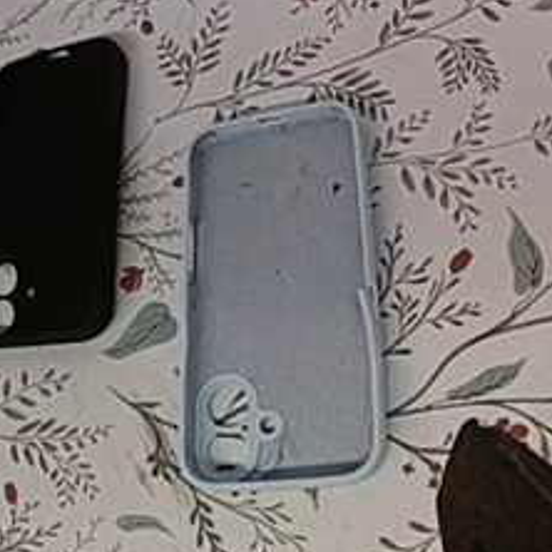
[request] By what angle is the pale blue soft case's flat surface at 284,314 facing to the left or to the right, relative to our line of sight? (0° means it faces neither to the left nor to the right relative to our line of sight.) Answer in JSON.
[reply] {"direction": "left", "degrees": 18}
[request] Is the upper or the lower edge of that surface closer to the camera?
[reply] lower
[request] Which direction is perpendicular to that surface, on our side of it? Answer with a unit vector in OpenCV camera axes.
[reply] [-0.31, -0.31, -0.90]
